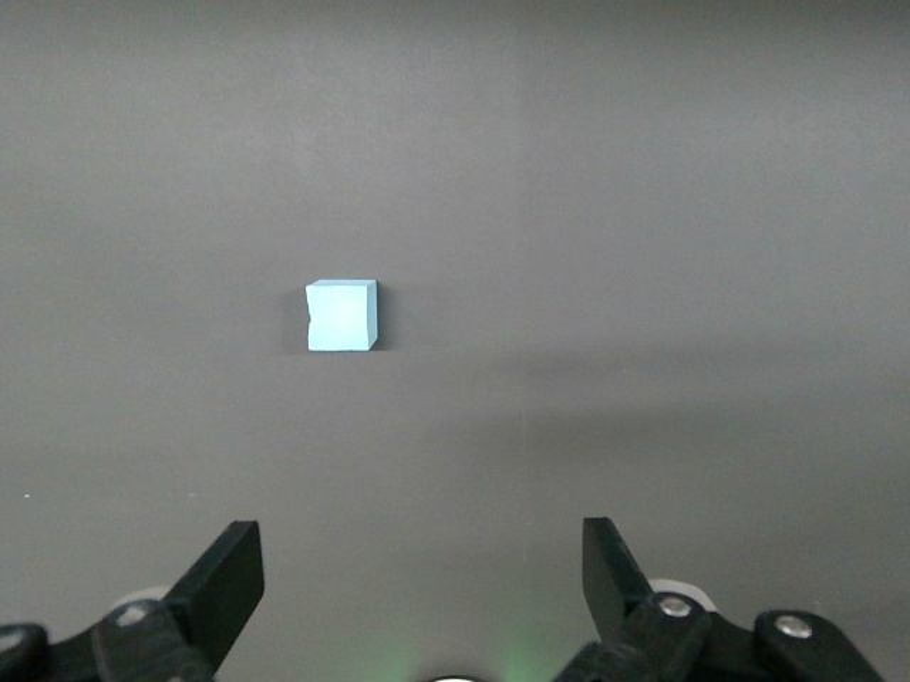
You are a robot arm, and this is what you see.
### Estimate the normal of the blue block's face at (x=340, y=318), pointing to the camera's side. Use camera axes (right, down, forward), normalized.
[-0.09, 0.11, -0.99]

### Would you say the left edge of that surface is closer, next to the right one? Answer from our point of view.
nope

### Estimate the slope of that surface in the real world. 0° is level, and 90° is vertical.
8°

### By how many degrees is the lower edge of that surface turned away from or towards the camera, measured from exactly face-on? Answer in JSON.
{"direction": "away", "degrees": 4}

